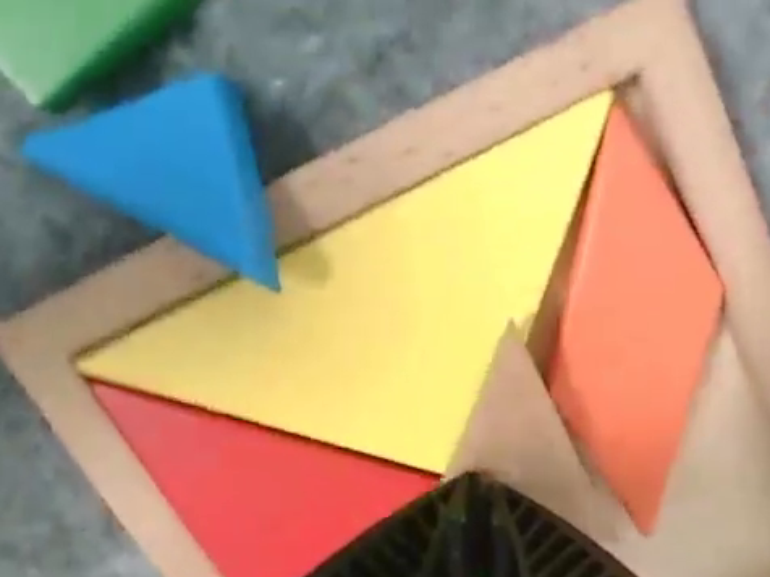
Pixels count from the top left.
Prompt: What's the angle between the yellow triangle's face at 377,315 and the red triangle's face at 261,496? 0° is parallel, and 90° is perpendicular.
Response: 0 degrees.

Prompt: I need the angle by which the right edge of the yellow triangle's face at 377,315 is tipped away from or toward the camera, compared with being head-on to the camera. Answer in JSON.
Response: {"direction": "toward", "degrees": 8}

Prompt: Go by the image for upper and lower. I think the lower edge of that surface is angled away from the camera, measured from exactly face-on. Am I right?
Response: Yes.

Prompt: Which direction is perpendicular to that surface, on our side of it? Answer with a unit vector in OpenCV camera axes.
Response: [-0.13, 0.19, -0.97]

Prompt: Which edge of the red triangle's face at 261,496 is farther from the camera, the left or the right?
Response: The left edge.

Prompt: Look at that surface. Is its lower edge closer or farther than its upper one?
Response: Farther.

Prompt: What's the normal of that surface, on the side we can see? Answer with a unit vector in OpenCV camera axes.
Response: [-0.13, 0.20, -0.97]

